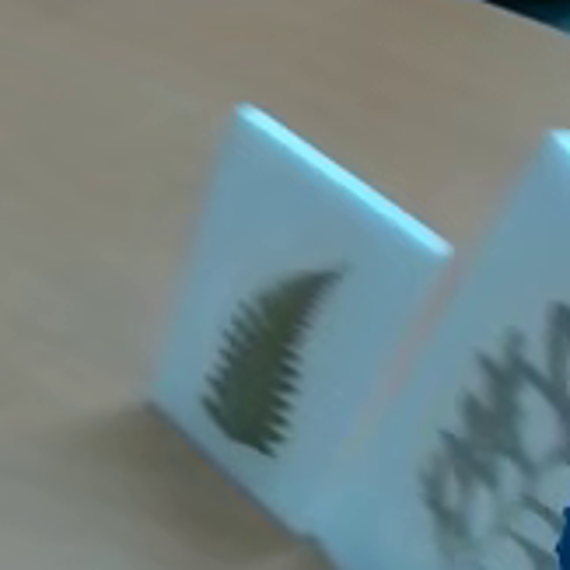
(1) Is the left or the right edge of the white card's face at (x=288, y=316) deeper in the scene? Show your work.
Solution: Normal (right, down, forward): [-0.60, 0.39, -0.70]
Result: left
